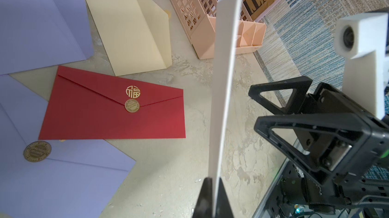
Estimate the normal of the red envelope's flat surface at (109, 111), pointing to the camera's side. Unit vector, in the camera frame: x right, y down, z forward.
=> [0.50, -0.32, -0.81]
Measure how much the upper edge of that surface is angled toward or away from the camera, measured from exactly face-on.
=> 18° away from the camera
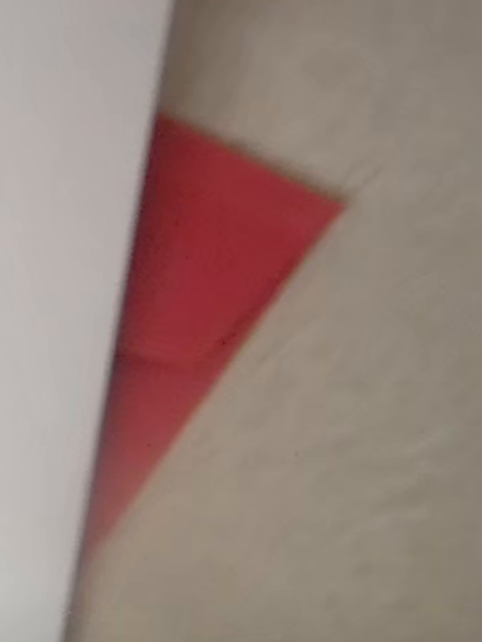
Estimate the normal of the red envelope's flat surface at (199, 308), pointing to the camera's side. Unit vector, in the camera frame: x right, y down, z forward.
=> [0.21, -0.16, -0.96]
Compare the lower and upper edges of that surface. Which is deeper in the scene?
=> The upper edge
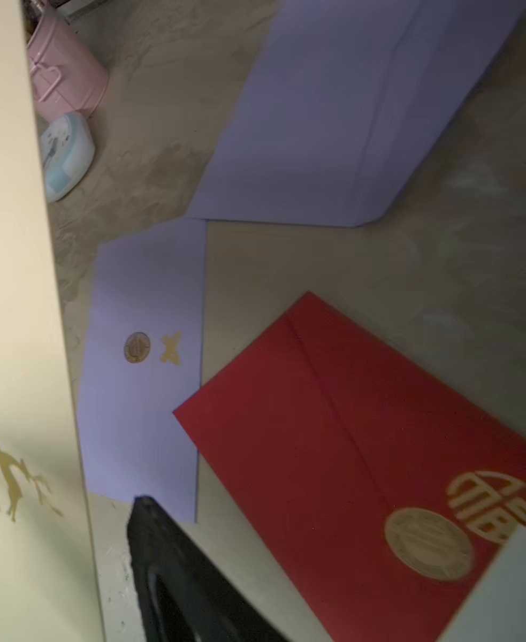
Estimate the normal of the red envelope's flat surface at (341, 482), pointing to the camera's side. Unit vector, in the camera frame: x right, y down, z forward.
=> [-0.30, -0.33, -0.89]
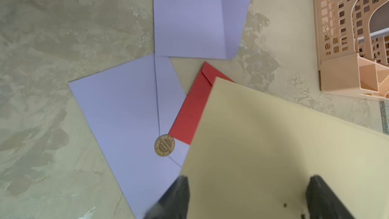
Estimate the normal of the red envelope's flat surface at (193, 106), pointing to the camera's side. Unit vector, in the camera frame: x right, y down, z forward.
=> [0.32, -0.03, -0.95]
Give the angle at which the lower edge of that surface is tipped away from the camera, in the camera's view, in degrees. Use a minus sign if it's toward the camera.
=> -2
